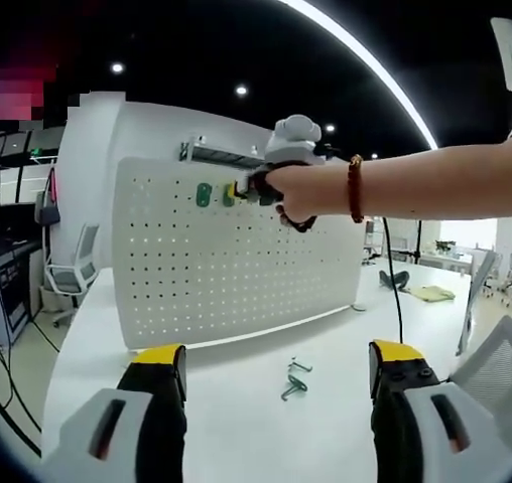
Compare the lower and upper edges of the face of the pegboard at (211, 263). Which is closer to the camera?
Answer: Upper
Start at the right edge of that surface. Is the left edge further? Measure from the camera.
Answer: No
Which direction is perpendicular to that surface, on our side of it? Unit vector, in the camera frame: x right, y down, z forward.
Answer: (0.50, 0.13, -0.86)
